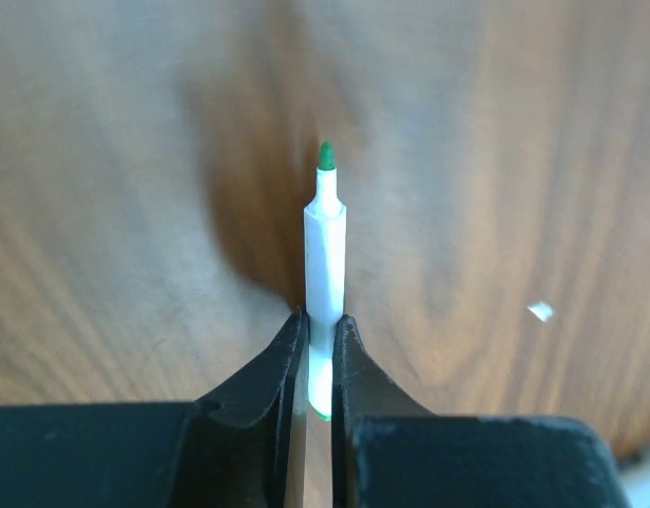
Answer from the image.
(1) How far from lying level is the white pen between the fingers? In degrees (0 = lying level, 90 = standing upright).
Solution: 0 deg.
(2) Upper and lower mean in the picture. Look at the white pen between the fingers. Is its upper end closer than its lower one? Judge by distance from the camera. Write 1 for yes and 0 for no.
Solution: 1
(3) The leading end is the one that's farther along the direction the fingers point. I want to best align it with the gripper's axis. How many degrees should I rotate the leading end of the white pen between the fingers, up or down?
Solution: Turn it 72 deg down.
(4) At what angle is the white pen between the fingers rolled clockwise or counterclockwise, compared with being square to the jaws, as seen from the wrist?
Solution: 2 deg clockwise.
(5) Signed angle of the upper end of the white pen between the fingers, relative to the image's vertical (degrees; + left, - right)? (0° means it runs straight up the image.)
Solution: -2
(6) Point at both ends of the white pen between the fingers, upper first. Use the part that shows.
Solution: (328, 142) and (320, 419)
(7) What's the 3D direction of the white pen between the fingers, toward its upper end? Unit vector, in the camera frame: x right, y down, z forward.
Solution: [0.02, -0.87, -0.49]
